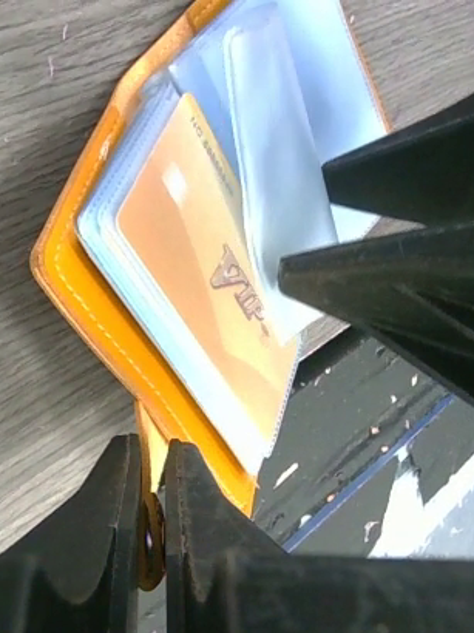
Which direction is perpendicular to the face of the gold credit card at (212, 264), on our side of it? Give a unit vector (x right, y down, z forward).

x=0.86, y=-0.12, z=-0.49

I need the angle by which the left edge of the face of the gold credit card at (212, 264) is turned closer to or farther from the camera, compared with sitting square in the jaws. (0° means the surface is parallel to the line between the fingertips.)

Closer by 53 deg.

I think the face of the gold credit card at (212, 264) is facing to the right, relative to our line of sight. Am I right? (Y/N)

Y

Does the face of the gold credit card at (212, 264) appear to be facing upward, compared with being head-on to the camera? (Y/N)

Y

